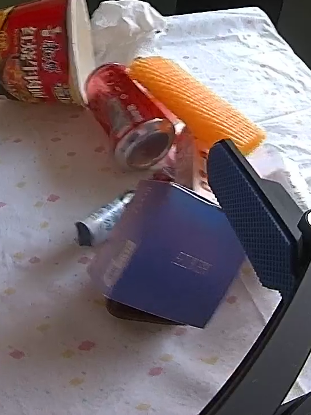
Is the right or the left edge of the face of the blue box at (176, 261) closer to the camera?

the left edge

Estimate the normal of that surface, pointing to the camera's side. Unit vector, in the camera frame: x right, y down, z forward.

x=0.36, y=0.14, z=-0.92

